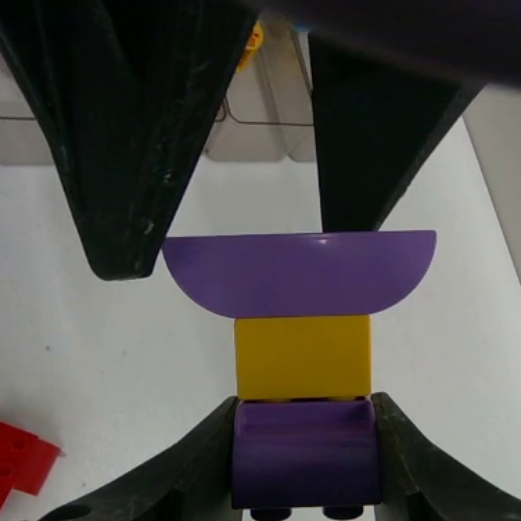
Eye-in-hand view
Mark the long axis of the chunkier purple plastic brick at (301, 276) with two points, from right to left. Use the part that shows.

(436, 273) and (164, 279)

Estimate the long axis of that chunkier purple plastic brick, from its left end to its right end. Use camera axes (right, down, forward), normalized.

x=1.00, y=-0.03, z=-0.07

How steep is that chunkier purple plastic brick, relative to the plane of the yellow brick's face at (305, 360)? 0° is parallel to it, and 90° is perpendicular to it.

0 degrees

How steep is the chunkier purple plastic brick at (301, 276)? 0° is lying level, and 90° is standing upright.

27 degrees

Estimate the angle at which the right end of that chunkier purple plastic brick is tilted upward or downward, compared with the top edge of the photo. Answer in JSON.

{"direction": "up", "degrees": 1}

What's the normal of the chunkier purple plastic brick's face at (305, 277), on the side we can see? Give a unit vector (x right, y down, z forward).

x=-0.07, y=-0.04, z=-1.00

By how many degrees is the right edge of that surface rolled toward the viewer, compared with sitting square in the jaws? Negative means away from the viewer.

-4

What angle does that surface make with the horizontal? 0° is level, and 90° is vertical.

33 degrees

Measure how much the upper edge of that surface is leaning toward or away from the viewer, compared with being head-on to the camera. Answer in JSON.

{"direction": "none", "degrees": 0}

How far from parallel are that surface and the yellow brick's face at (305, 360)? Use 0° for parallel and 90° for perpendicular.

1 degree

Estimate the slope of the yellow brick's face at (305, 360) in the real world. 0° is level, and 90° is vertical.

33 degrees

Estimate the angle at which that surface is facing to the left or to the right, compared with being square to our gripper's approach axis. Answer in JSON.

{"direction": "right", "degrees": 4}

